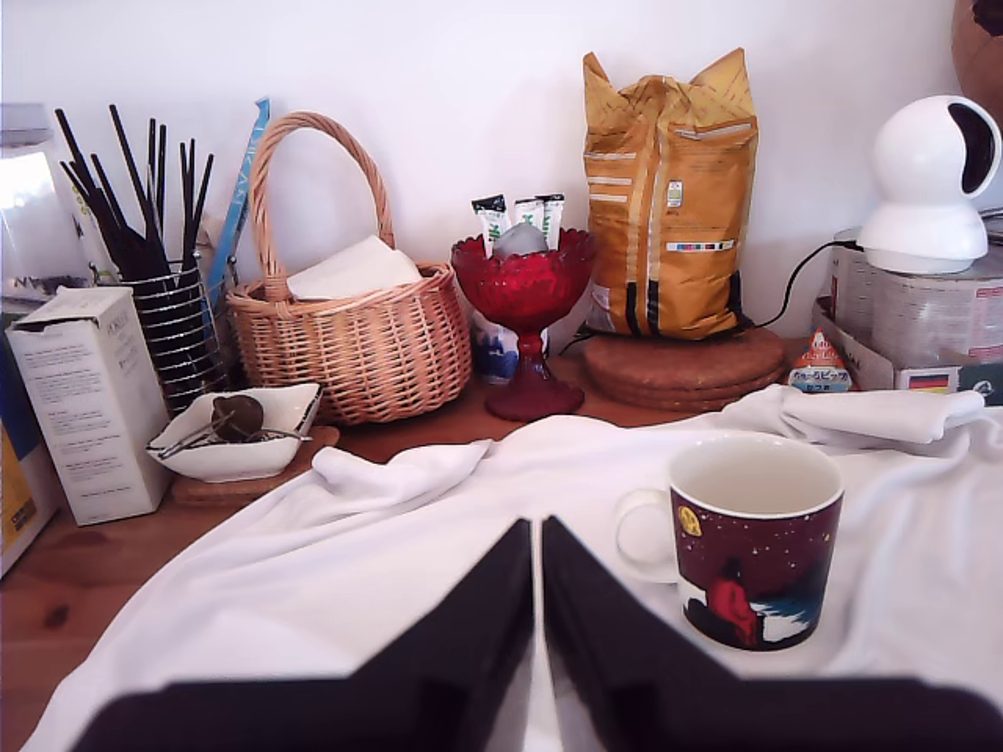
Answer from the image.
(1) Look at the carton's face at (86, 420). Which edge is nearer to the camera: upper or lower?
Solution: the upper edge
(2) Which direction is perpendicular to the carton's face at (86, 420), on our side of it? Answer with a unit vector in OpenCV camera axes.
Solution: (0.23, 0.32, -0.92)
